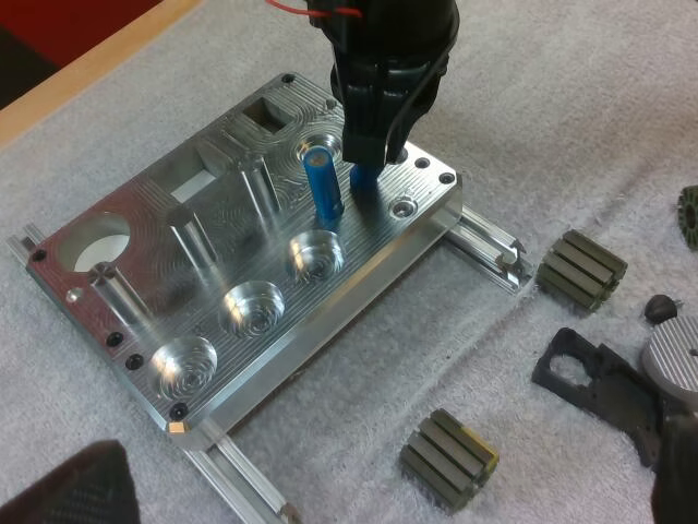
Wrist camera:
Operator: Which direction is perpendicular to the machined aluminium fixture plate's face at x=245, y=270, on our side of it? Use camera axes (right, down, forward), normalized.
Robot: [-0.14, -0.54, -0.83]
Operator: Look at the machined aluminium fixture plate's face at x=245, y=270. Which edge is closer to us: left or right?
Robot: The right edge.
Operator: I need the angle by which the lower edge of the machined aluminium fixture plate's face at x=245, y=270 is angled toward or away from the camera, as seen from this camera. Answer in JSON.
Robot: {"direction": "toward", "degrees": 34}
